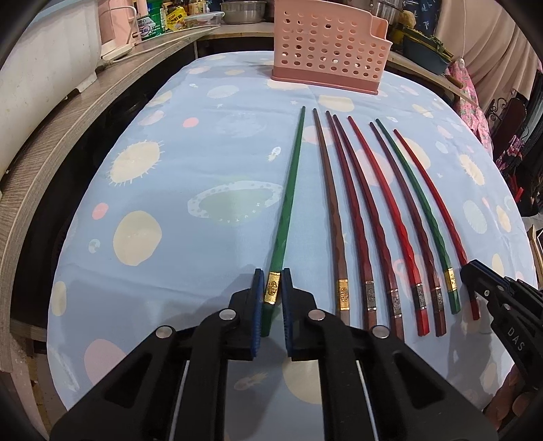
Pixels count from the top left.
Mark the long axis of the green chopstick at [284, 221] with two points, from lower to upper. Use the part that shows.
[262, 336] and [303, 106]
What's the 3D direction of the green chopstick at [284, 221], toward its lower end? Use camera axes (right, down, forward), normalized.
(-0.18, 0.85, -0.49)
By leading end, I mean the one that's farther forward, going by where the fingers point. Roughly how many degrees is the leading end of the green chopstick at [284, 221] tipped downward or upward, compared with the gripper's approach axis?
45 deg upward.
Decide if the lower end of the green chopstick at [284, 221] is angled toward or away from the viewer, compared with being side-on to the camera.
Toward the viewer.
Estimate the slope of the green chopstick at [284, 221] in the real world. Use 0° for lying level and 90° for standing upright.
0 deg.
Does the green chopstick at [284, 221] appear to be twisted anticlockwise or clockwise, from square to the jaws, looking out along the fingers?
Clockwise.
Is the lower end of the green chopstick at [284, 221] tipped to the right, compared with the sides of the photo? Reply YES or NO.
NO
